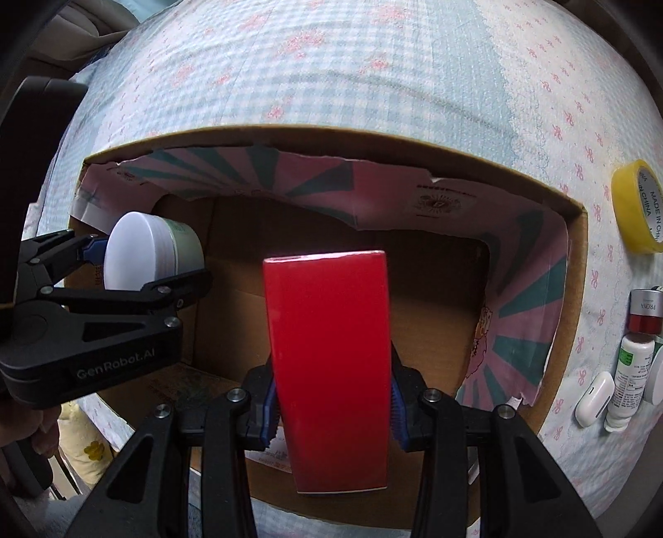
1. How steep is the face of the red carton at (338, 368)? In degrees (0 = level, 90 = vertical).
10°
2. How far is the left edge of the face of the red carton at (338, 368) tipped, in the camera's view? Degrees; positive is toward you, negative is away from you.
0
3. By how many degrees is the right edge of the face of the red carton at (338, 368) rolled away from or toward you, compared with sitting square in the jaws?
toward by 2°
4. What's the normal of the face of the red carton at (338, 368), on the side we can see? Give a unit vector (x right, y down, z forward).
[-0.03, -0.06, -1.00]
